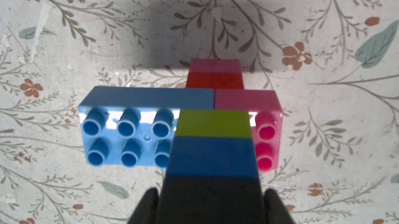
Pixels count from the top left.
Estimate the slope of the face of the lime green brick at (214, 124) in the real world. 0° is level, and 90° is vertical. 90 degrees.
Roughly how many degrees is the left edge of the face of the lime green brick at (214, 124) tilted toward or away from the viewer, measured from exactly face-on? Toward the viewer by 3 degrees.
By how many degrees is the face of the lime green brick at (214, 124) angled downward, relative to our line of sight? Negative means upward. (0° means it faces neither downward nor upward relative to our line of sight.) -56
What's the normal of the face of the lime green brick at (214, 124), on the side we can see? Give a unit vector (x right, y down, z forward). [0.01, -0.85, -0.53]
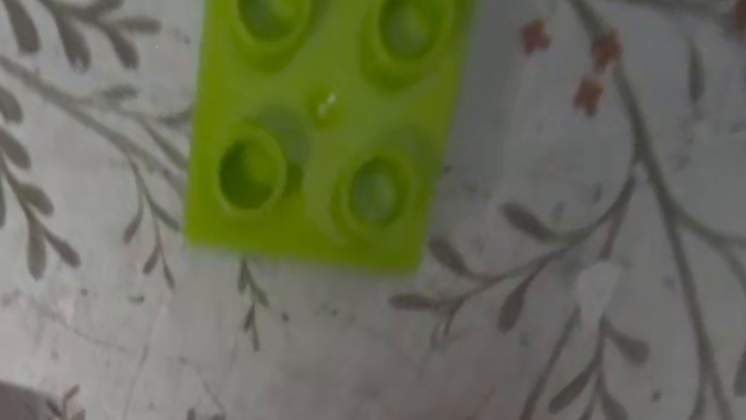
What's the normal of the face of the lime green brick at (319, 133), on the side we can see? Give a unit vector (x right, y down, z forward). [0.15, -0.08, -0.98]
